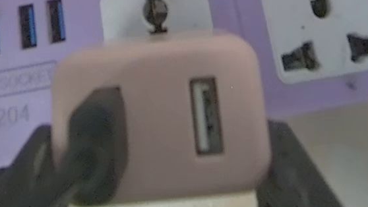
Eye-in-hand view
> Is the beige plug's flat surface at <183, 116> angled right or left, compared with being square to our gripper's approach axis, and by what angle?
Left by 3°.
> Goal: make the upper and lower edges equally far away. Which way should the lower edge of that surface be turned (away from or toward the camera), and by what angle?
Turn it toward the camera by 10°.
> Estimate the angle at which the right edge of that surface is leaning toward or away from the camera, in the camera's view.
0°.
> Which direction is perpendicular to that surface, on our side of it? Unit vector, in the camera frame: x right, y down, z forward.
(0.01, 0.15, -0.99)
